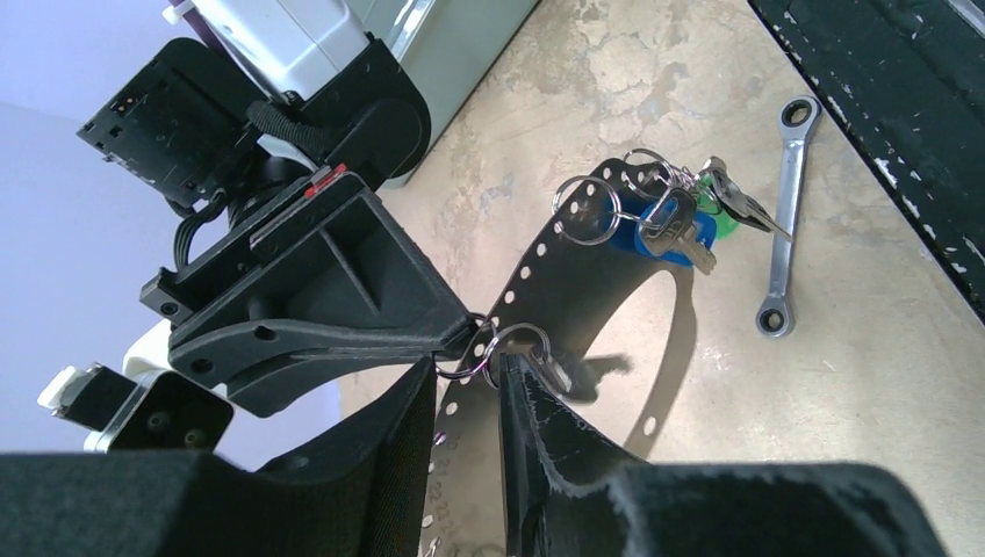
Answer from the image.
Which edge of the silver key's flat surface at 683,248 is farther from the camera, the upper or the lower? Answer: lower
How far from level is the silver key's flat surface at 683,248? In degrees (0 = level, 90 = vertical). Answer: 83°
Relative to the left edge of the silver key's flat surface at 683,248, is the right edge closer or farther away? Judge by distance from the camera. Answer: farther away
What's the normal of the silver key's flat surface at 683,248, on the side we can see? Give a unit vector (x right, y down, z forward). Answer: x=0.37, y=0.48, z=-0.80
